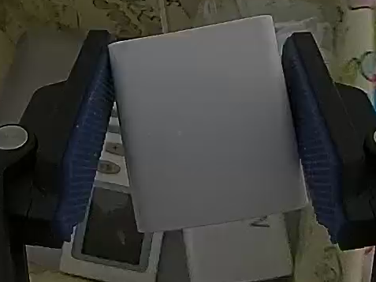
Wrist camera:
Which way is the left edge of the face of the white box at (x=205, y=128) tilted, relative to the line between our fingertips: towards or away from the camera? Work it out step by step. Normal (right, down, forward): [-0.18, 0.10, -0.98]
Line between the fingertips: [1.00, 0.01, -0.02]
Result: Away.
